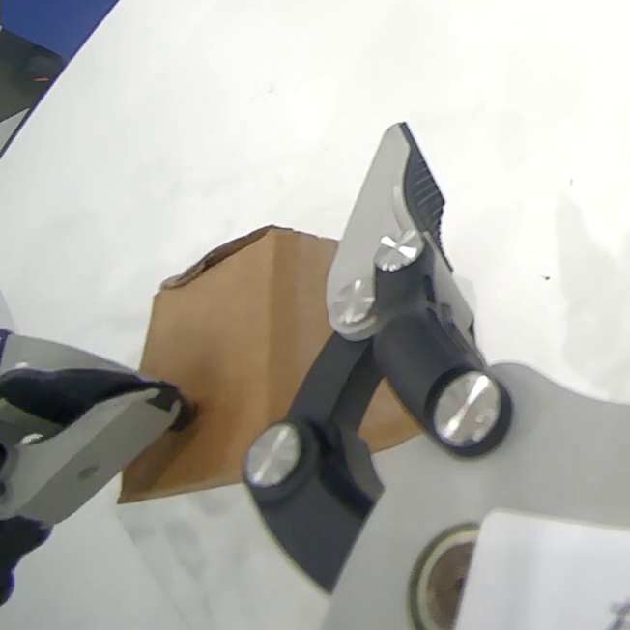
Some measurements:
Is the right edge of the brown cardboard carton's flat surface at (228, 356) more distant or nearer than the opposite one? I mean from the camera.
nearer
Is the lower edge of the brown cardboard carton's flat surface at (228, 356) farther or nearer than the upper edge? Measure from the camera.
nearer
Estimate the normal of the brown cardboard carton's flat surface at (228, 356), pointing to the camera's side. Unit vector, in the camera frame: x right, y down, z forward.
x=-0.80, y=-0.19, z=-0.57
